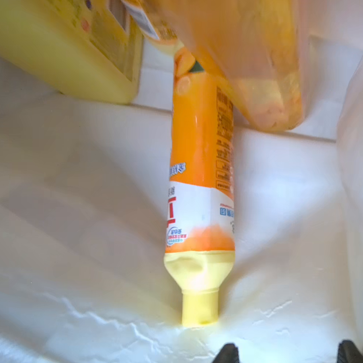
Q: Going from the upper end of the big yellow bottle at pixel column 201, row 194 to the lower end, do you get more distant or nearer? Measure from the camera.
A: Nearer.
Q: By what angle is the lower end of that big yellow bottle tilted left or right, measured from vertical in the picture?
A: Left by 2°.
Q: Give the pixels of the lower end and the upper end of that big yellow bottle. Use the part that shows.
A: column 197, row 326 and column 205, row 52
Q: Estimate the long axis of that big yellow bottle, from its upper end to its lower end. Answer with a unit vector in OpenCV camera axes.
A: x=-0.06, y=0.98, z=-0.18
